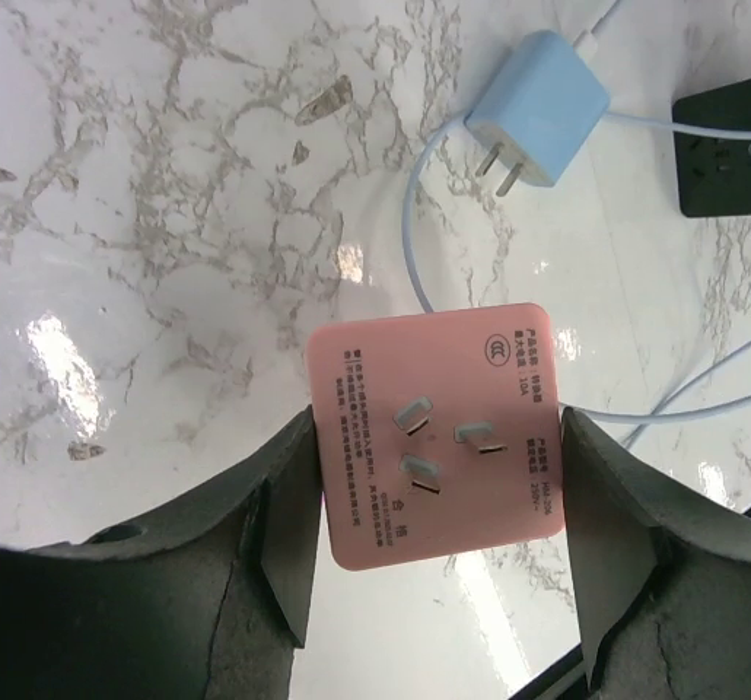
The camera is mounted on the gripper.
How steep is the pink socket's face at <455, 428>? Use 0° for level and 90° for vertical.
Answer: 18 degrees
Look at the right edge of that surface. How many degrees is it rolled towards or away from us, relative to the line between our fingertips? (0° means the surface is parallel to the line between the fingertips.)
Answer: 10 degrees away
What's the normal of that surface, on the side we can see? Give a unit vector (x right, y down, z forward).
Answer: [0.04, 0.04, -1.00]
